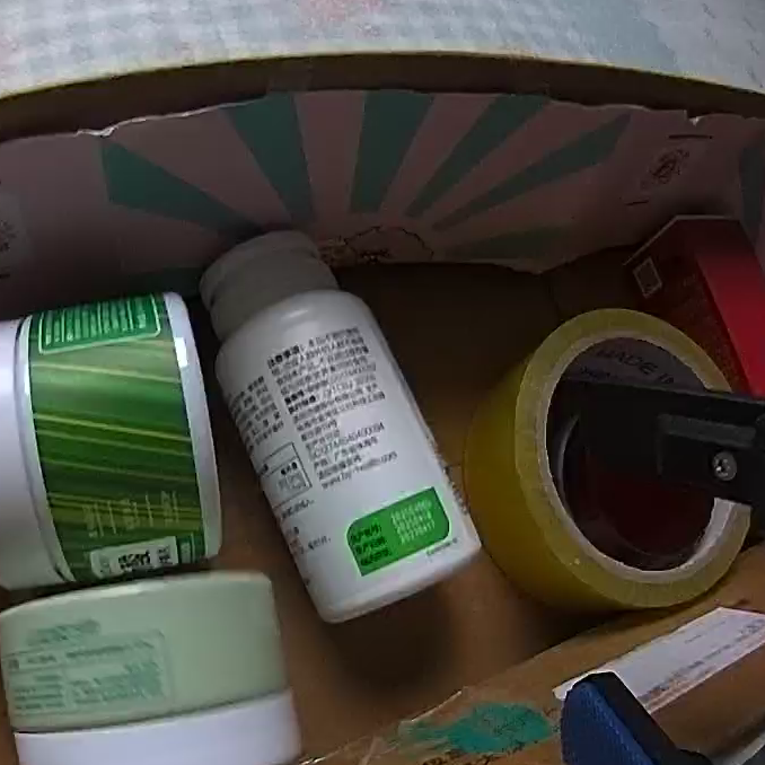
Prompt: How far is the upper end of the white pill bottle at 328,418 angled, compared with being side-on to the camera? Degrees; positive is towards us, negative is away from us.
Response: -17

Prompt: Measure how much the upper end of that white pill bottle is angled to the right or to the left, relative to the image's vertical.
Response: To the left by 24°

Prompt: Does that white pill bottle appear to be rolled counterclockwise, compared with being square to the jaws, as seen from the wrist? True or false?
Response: True

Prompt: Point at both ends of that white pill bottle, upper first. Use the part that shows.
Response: 247,241 and 405,597

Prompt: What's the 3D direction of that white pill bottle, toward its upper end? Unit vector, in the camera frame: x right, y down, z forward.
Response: x=-0.41, y=-0.87, z=0.29

